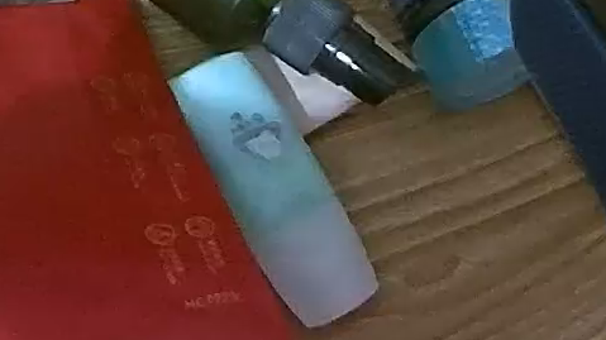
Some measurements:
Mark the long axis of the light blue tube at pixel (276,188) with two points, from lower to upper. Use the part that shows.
(344,316) and (210,58)
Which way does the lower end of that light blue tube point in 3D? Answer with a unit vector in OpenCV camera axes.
[0.45, 0.89, -0.01]
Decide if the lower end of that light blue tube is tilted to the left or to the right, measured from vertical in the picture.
right
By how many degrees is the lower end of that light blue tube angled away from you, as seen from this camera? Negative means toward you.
0
